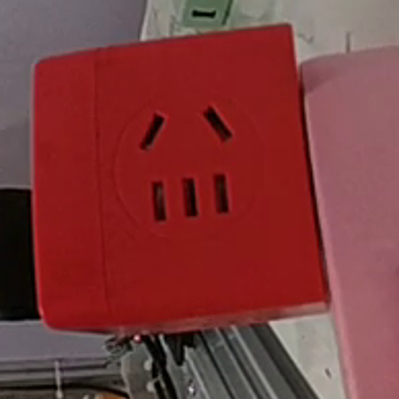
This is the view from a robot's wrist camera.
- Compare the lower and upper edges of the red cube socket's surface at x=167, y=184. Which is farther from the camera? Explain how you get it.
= Normal (right, down, forward): [-0.19, -0.21, -0.96]
Result: The upper edge
